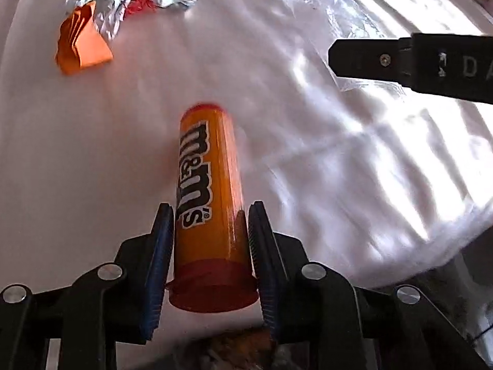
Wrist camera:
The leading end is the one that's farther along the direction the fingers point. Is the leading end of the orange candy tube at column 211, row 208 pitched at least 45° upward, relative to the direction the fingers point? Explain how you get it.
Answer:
Ends: upper column 205, row 103; lower column 217, row 312
Axis, lower to upper (right, down, forward): x=-0.12, y=-0.75, z=0.65
Fingers: x=-0.11, y=-0.42, z=0.90
Result: nope
